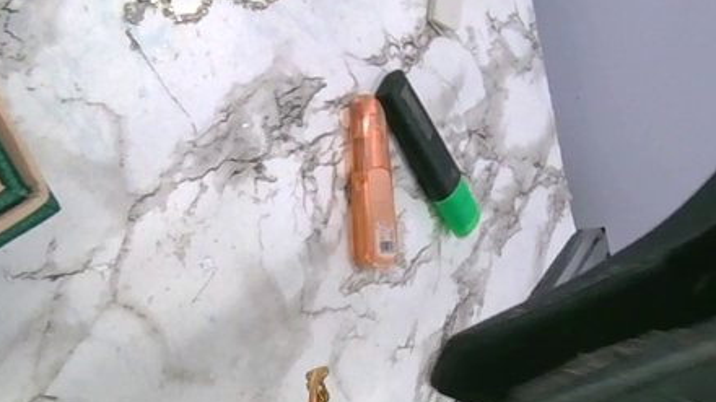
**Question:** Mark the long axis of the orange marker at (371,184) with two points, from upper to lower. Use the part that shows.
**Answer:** (366,96) and (376,268)

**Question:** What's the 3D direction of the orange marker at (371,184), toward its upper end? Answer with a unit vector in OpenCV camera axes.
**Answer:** [-0.06, -0.99, 0.16]

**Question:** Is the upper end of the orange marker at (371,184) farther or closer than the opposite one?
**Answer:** farther

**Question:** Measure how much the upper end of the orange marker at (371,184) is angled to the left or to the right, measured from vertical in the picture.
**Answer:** left by 3°

